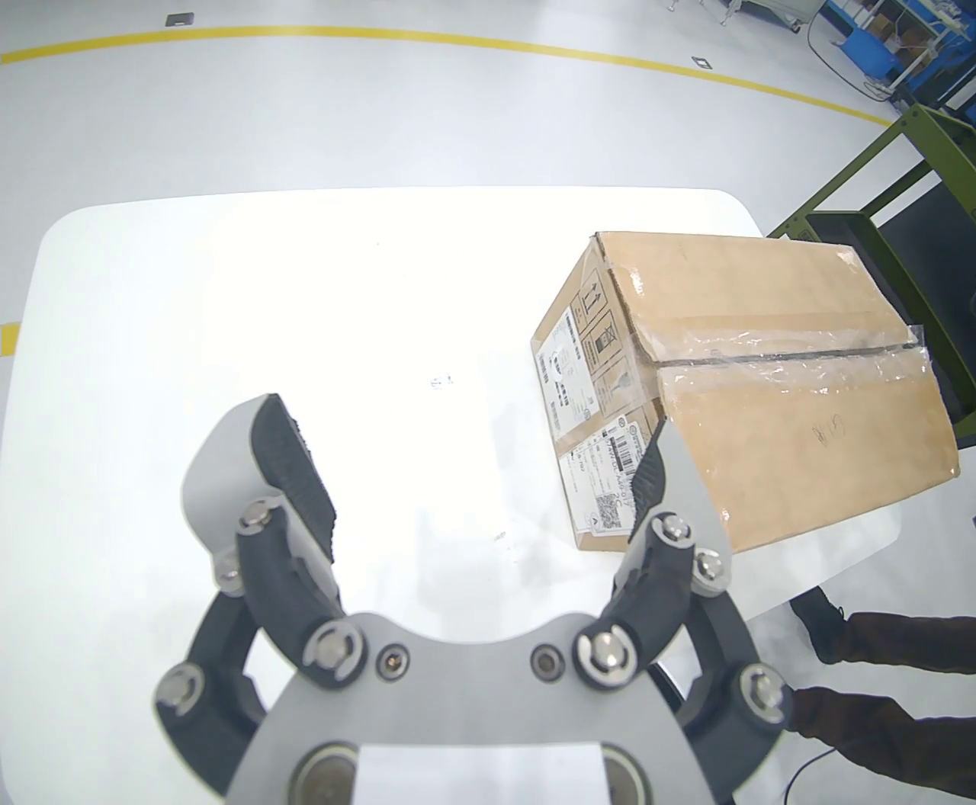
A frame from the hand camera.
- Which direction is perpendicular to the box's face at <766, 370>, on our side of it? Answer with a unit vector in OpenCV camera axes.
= (0.22, -0.35, -0.91)
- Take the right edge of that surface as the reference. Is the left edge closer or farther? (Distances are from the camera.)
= Closer.
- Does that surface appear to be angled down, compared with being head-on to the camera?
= No.
